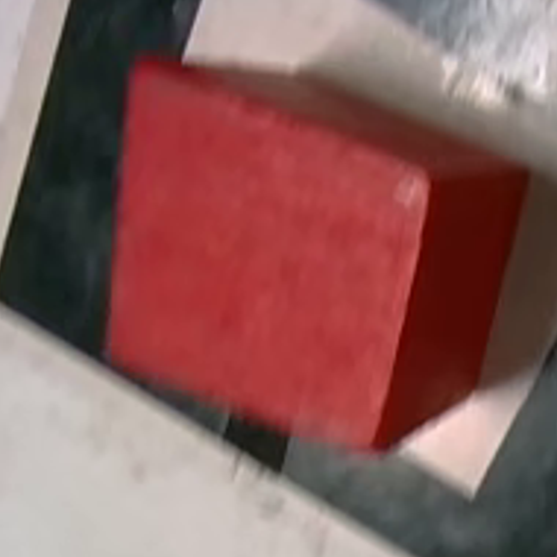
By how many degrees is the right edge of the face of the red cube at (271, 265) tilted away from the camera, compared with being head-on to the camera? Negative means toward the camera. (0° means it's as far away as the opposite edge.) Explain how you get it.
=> Normal (right, down, forward): x=-0.50, y=0.15, z=-0.85
Result: -31
